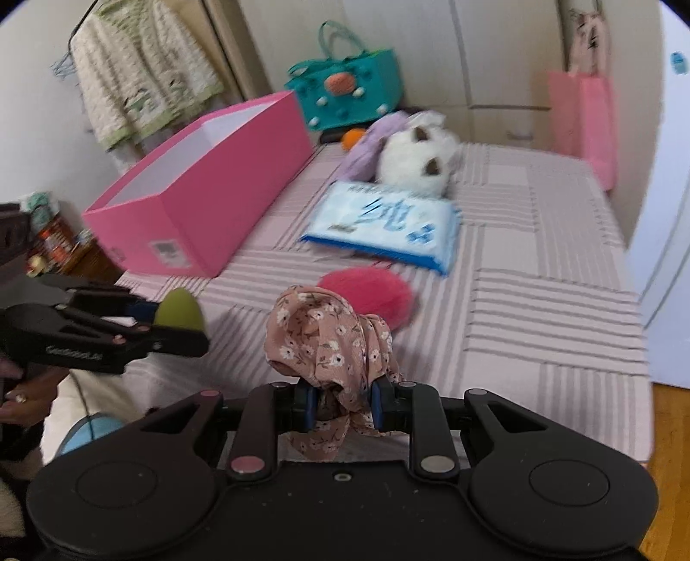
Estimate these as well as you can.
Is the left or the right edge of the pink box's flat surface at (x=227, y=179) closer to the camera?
left

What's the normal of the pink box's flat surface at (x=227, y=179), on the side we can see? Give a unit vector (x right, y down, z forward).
(0.92, 0.08, -0.37)

